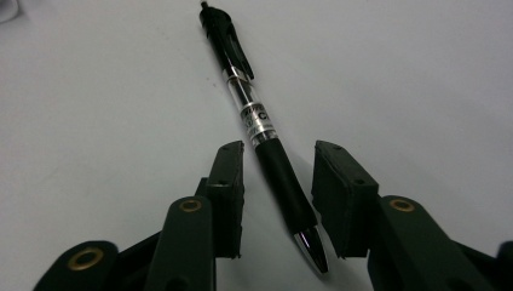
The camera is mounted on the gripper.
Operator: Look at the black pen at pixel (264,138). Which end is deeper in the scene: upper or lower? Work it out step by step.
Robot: Ends: lower (321,274); upper (206,0)
Axis, upper to lower (right, down, forward): [0.35, 0.87, -0.34]
Result: upper
